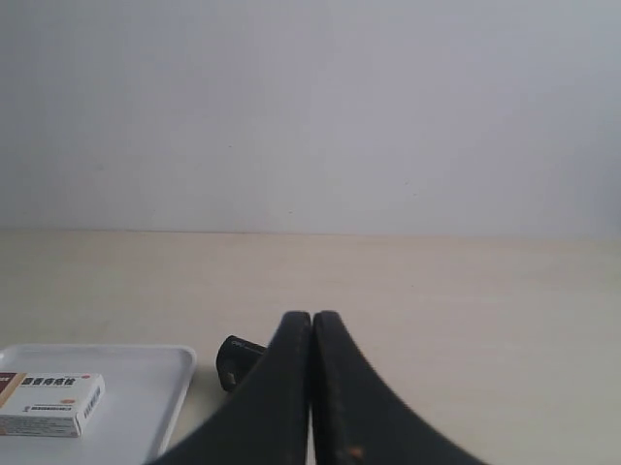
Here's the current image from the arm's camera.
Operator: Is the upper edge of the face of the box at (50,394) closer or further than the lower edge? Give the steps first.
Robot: Normal (right, down, forward): [-0.04, -0.86, -0.50]
Result: Further.
